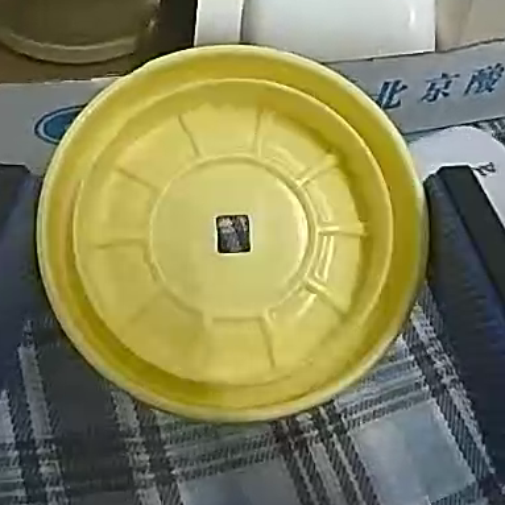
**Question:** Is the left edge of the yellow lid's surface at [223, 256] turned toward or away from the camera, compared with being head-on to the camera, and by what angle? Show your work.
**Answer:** Normal (right, down, forward): x=0.09, y=-0.20, z=-0.98
Result: Toward the camera by 3°

